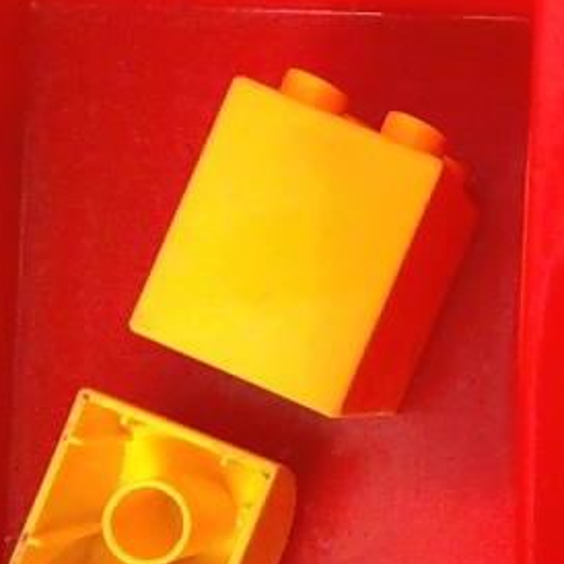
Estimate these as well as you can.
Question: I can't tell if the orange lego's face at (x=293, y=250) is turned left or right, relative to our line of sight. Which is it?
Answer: left

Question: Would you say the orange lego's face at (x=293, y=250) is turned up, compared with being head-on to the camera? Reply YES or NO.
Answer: YES

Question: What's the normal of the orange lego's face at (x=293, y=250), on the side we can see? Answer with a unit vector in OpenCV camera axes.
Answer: x=-0.34, y=-0.11, z=-0.93

